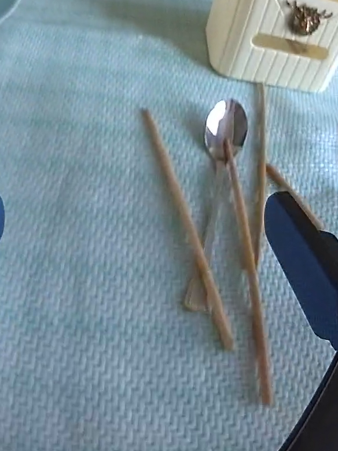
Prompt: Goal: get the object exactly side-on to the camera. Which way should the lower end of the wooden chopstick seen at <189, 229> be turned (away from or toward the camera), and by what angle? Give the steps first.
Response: Ends: lower <232, 349>; upper <146, 108>
Axis, upper to lower (right, down, forward): [0.28, 0.85, -0.44]
Result: Turn it away from the camera by 28°.

